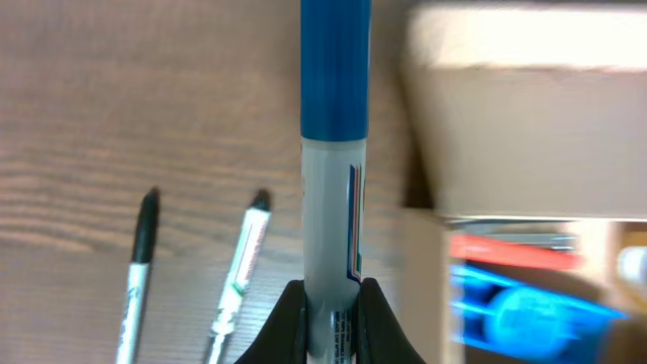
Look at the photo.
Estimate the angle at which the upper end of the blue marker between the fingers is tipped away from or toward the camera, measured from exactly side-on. Toward by 16 degrees
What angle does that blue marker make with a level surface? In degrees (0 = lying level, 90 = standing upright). 12 degrees
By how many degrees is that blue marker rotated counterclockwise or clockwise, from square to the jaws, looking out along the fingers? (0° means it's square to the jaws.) Clockwise by 1 degree
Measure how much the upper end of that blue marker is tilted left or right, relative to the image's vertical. Right by 2 degrees
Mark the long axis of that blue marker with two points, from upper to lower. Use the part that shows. (338, 0) and (328, 363)
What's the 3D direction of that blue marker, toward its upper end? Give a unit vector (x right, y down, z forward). x=0.02, y=-0.98, z=-0.21
